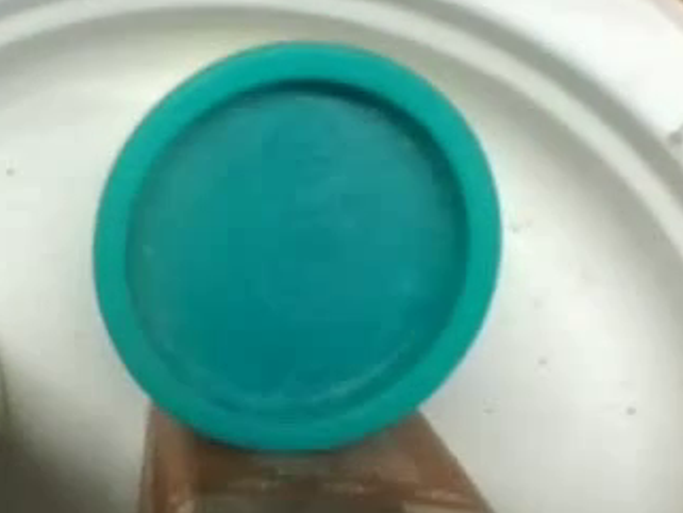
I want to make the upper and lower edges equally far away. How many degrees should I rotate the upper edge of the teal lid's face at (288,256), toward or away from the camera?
Turn it away from the camera by 6°
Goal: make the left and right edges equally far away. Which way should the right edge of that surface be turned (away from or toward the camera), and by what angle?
Turn it toward the camera by 5°
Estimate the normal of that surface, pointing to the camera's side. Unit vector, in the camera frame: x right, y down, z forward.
[0.12, 0.11, -0.99]
